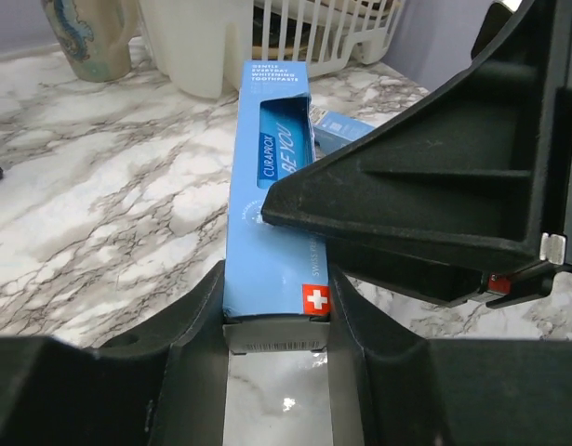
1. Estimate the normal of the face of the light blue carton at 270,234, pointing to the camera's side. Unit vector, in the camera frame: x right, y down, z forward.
(0.01, -0.62, -0.78)
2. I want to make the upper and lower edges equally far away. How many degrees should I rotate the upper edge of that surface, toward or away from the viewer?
turn it 37 degrees toward the viewer
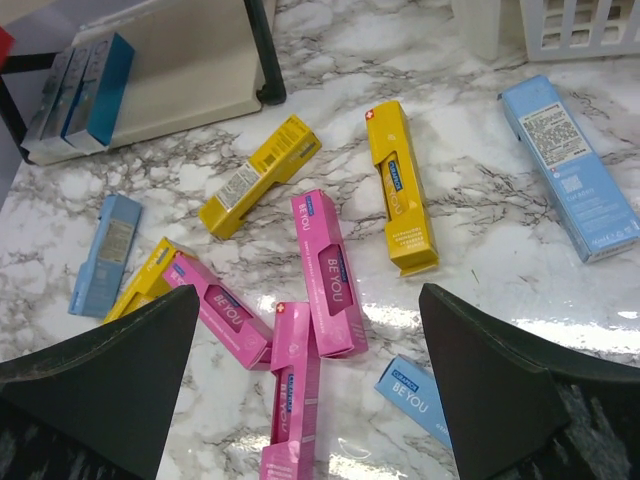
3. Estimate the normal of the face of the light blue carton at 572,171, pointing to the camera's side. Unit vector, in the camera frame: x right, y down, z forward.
(-0.45, -0.31, -0.84)
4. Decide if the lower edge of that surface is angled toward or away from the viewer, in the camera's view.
toward
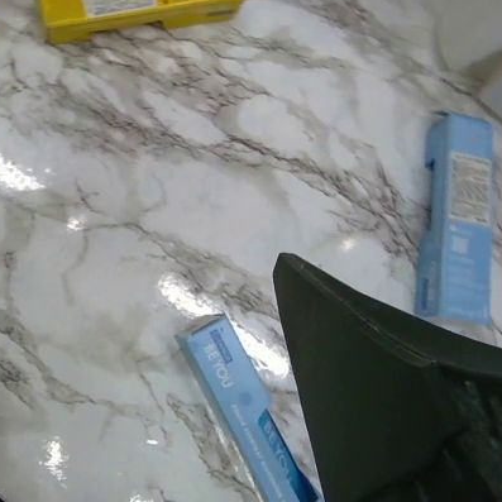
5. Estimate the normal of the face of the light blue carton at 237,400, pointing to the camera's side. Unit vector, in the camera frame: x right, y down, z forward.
(0.28, -0.13, -0.95)
